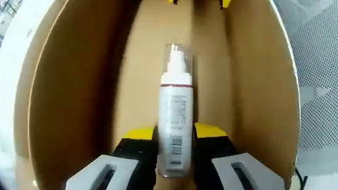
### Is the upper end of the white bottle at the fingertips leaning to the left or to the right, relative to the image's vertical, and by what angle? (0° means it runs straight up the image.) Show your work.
Ends: upper (178, 44); lower (172, 177)
Result: to the right by 2 degrees

